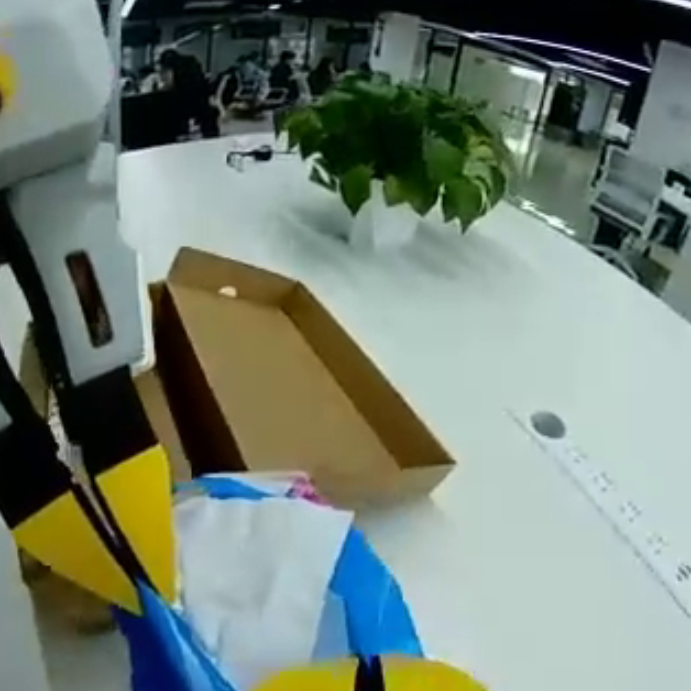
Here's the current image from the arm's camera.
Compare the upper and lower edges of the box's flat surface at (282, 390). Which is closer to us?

The lower edge.

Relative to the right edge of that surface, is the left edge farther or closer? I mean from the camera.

Closer.

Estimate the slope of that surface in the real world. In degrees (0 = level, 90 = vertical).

29 degrees.

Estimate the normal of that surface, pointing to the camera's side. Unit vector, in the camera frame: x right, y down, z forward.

[0.51, -0.81, -0.30]

